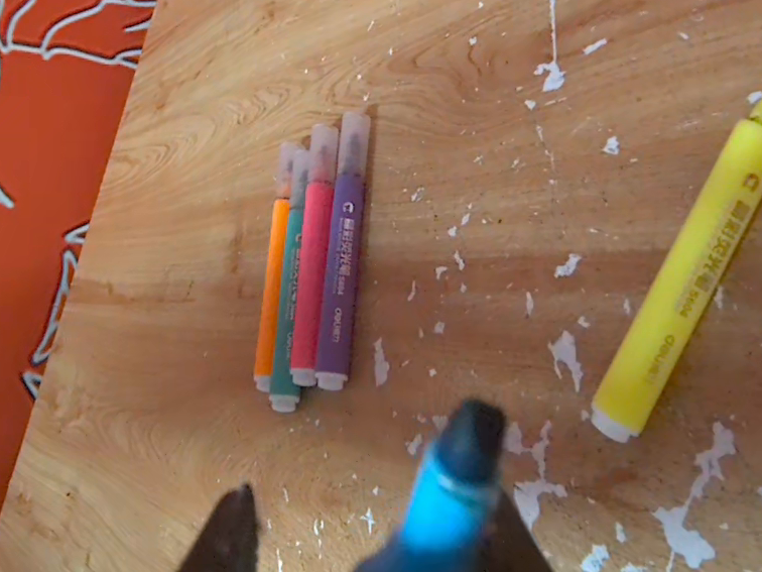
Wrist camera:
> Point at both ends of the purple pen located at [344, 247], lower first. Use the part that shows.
[331, 390] and [357, 112]
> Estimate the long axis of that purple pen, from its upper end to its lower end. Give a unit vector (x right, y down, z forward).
x=-0.07, y=0.96, z=-0.28
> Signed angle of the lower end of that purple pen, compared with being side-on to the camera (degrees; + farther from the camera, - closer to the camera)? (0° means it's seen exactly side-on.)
-19
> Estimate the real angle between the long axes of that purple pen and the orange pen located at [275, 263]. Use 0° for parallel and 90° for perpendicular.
5 degrees
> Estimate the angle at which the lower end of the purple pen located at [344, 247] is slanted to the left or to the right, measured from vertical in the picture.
to the left by 5 degrees
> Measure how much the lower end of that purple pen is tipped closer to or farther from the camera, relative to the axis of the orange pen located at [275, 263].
farther from the camera by 4 degrees
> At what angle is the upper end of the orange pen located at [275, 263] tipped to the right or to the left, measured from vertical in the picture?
to the right by 6 degrees
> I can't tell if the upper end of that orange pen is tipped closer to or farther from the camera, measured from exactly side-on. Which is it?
farther from the camera
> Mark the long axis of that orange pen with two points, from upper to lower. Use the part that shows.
[287, 142] and [262, 391]
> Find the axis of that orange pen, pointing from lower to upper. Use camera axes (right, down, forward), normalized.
x=0.02, y=-0.94, z=0.35
